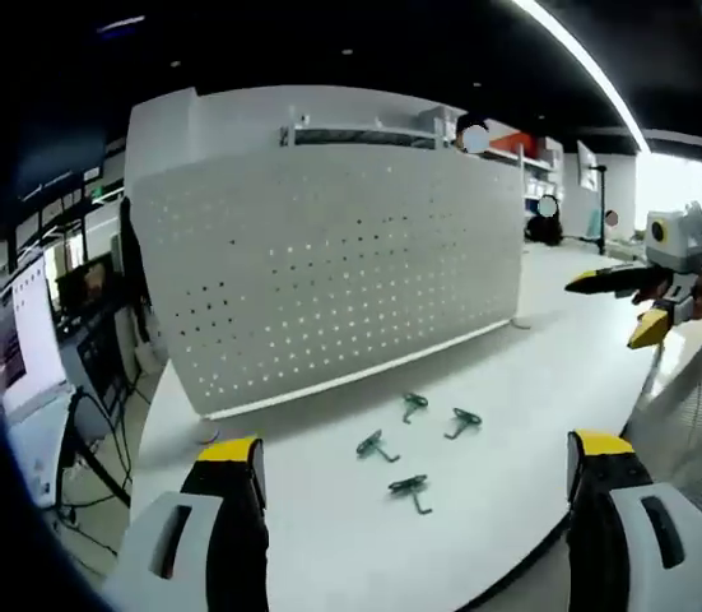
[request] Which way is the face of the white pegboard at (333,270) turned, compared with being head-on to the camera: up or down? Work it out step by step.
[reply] Normal (right, down, forward): [0.34, 0.29, -0.89]
Result: Down.
